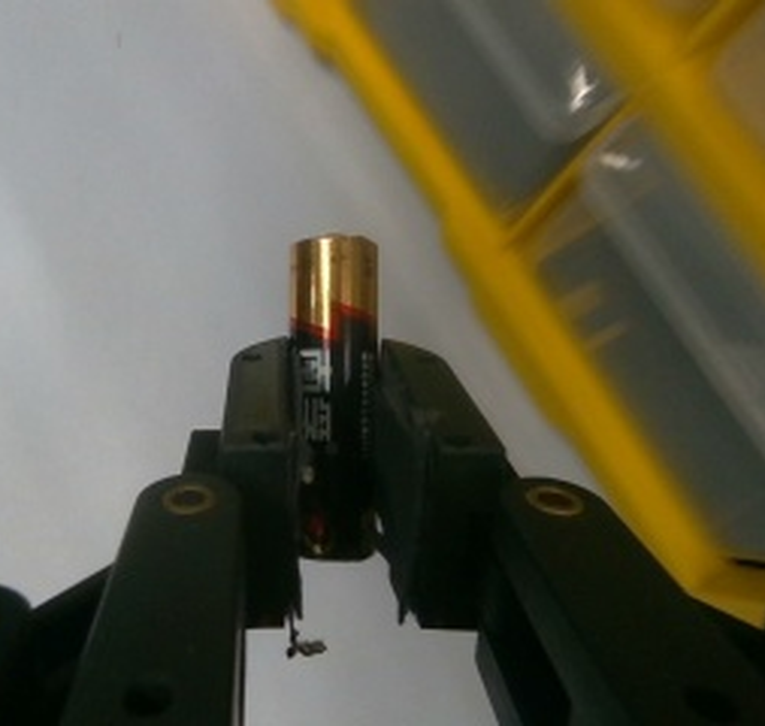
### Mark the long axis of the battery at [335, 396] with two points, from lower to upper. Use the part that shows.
[337, 558] and [334, 237]

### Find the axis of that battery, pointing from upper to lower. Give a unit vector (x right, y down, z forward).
(0.01, 1.00, 0.04)

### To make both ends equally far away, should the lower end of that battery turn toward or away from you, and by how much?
Turn it 5 degrees toward me.

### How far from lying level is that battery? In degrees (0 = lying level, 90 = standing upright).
14 degrees.

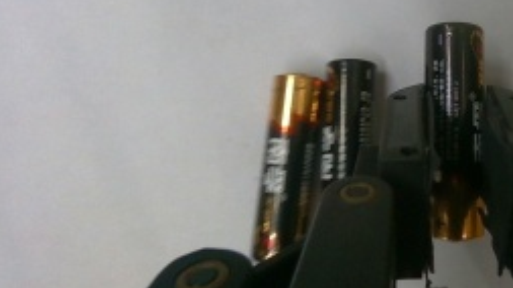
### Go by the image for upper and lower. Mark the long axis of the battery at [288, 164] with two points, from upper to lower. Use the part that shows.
[299, 74] and [277, 259]

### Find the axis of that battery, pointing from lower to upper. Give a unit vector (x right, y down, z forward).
(0.11, -0.99, 0.00)

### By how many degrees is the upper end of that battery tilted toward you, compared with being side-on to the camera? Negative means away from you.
2

